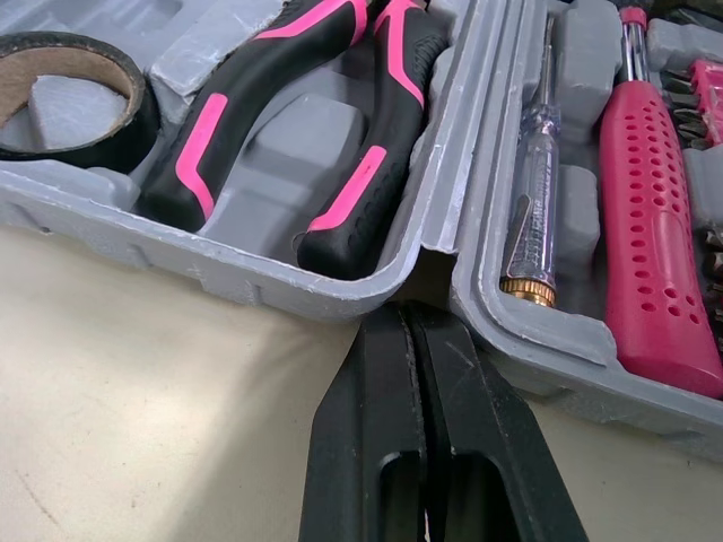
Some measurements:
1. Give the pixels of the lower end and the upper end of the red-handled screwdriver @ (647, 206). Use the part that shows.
(665, 394) and (627, 8)
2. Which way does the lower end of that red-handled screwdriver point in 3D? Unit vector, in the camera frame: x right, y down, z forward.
(-0.28, 0.80, -0.53)
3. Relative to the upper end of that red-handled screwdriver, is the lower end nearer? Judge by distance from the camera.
Yes.
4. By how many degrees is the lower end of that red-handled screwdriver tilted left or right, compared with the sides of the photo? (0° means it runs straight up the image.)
6° right.
